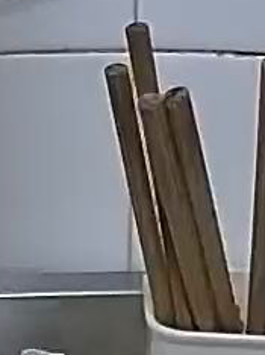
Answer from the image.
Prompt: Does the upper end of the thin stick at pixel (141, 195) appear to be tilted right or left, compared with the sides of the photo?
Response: left

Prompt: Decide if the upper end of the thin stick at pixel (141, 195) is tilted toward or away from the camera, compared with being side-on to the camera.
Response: toward the camera

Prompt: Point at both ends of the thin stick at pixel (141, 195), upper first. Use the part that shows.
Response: (112, 63) and (169, 327)

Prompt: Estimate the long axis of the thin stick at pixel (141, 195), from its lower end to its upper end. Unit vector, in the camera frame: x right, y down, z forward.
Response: [-0.18, -0.81, -0.56]

